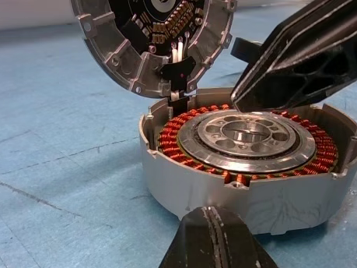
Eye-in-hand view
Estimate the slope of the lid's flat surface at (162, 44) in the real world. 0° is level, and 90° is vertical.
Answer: 78 degrees.
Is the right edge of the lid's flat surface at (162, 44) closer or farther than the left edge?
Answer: Farther.
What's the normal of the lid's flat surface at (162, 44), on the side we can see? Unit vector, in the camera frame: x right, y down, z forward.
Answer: x=0.62, y=0.17, z=-0.77
